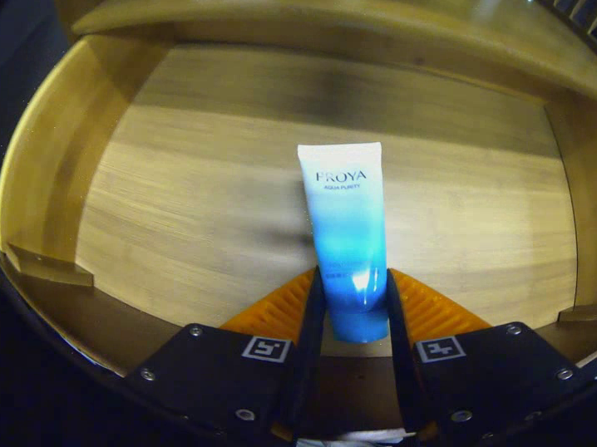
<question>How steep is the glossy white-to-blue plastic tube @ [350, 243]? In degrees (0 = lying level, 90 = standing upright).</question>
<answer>17 degrees</answer>
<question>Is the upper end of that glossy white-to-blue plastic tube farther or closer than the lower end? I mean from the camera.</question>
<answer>closer</answer>
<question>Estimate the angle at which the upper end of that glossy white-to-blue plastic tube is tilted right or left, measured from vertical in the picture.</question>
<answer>6 degrees left</answer>
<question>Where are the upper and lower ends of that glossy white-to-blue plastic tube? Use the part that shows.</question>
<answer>[340, 141] and [362, 344]</answer>
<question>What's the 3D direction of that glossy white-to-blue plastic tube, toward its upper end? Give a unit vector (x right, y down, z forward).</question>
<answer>x=-0.09, y=-0.98, z=-0.15</answer>
